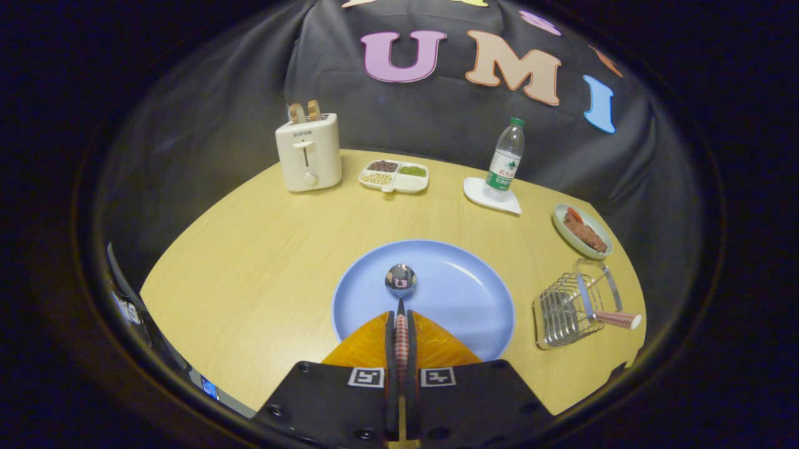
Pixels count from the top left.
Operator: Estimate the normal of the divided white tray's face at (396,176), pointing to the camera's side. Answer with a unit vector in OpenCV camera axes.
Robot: (0.13, -0.73, -0.67)
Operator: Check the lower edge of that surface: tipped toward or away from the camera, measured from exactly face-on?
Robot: toward the camera
